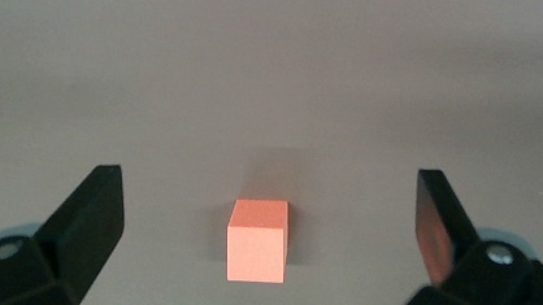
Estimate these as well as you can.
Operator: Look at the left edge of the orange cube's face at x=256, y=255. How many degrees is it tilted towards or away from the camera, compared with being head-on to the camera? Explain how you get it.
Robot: Normal (right, down, forward): [-0.07, 0.41, -0.91]
Result: Away by 6 deg.
